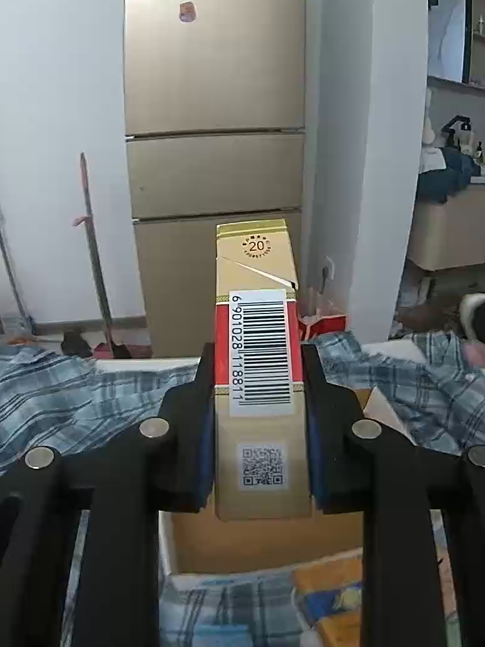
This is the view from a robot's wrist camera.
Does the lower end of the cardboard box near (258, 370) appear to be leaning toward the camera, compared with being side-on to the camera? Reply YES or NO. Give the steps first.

Ends: lower (264, 519); upper (254, 219)
Axis, upper to lower (right, down, forward): [0.01, 0.92, -0.38]
Result: YES

